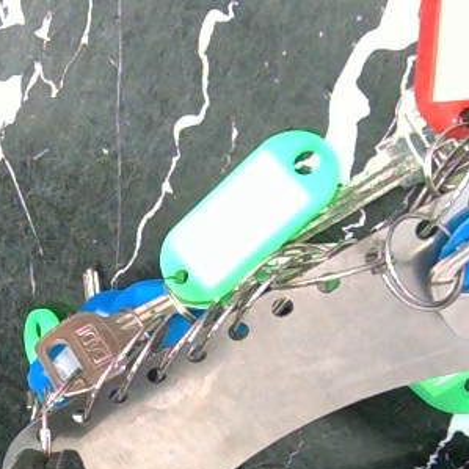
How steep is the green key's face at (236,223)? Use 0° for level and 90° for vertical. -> 20 degrees
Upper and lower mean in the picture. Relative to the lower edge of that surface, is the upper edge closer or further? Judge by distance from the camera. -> Further
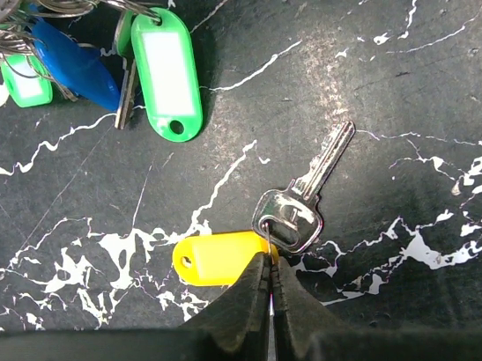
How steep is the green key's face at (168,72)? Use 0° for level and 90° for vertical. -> 26 degrees
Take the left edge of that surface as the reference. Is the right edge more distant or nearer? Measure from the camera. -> Nearer
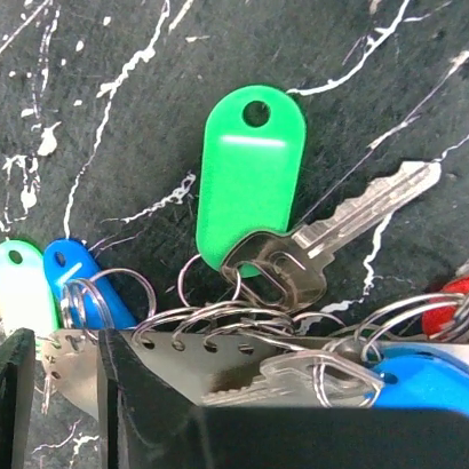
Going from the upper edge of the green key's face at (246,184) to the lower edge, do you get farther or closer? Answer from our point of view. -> Farther
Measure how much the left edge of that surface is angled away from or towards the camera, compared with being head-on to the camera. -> Away by 11 degrees
